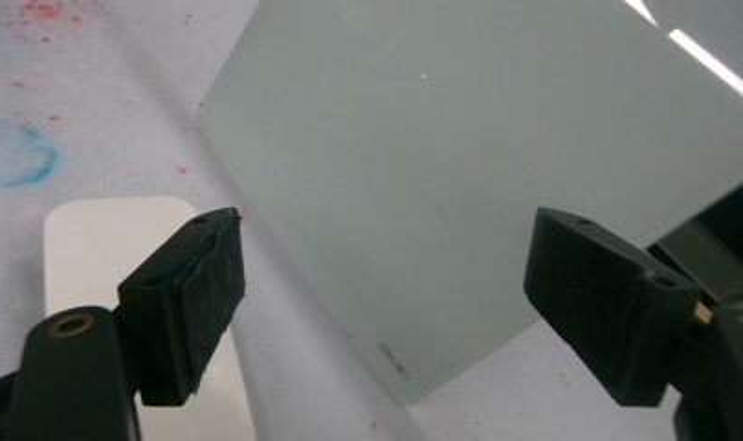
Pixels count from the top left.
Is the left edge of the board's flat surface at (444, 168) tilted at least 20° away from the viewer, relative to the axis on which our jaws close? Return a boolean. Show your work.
Normal (right, down, forward): [-0.48, 0.13, -0.87]
Line between the fingertips: [1.00, 0.01, 0.05]
Result: true
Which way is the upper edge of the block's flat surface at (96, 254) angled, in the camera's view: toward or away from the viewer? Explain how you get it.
Normal (right, down, forward): [0.37, -0.58, -0.72]
Result: away
